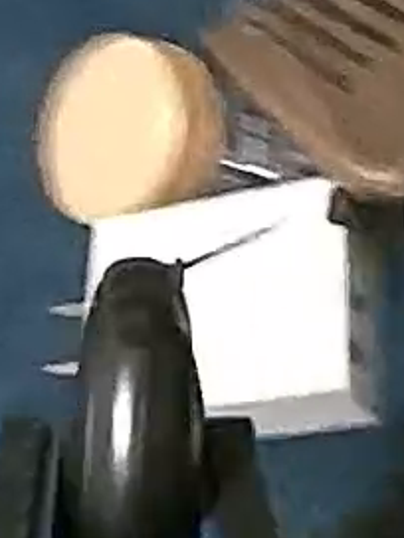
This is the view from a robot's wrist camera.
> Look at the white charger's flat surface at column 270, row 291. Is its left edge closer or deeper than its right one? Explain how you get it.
Normal (right, down, forward): x=-0.40, y=-0.35, z=-0.85
Result: Deeper
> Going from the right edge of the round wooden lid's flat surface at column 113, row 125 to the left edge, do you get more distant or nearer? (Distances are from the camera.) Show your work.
Normal (right, down, forward): x=-0.64, y=-0.11, z=-0.76
Result: More distant
